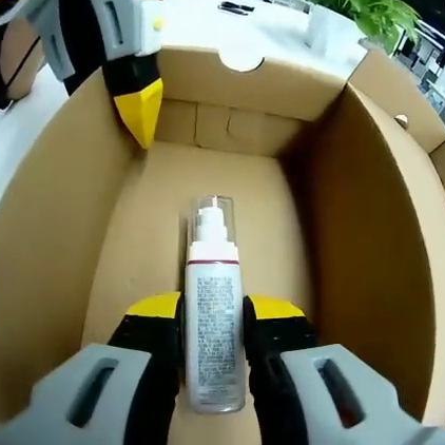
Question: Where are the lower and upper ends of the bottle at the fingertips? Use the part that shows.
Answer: [214, 413] and [212, 196]

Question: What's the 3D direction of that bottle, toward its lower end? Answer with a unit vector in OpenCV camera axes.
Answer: x=0.04, y=0.83, z=-0.55

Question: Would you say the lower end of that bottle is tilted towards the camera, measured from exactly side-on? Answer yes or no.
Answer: yes

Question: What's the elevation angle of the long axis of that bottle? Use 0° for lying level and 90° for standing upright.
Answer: 8°

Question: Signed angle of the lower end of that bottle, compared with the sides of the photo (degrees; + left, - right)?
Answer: -1

